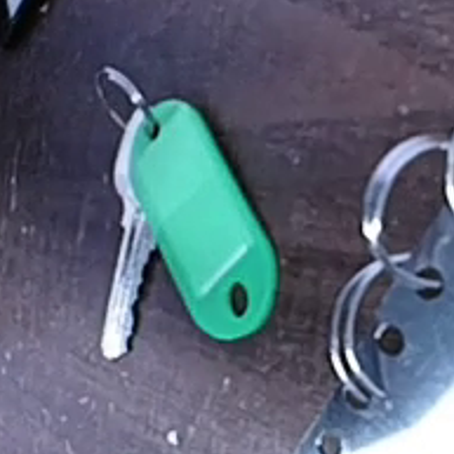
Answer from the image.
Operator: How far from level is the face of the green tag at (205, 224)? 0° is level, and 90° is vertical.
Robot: 4 degrees.
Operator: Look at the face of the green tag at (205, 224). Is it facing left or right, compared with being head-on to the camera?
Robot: Left.
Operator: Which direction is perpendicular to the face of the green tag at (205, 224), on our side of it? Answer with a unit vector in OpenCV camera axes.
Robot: [-0.70, -0.02, -0.71]
